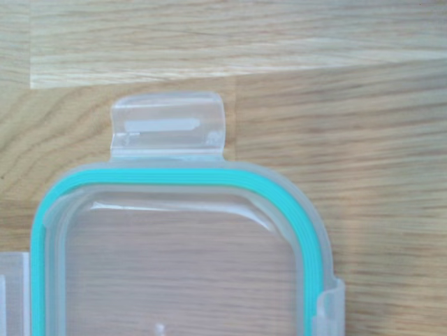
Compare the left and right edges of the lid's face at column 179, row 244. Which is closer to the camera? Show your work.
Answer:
Normal (right, down, forward): x=-0.34, y=0.02, z=-0.94
Result: Right.
